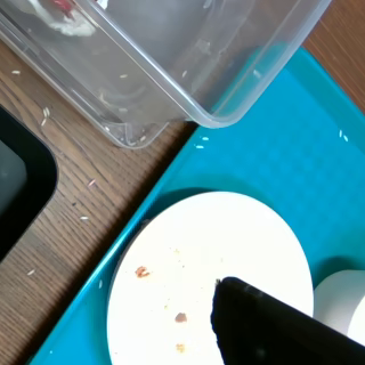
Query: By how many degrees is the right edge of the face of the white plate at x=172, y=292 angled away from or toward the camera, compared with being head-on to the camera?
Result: Away by 36 degrees.
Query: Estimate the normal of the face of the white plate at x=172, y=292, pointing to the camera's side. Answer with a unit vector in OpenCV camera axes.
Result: (0.59, 0.06, -0.80)
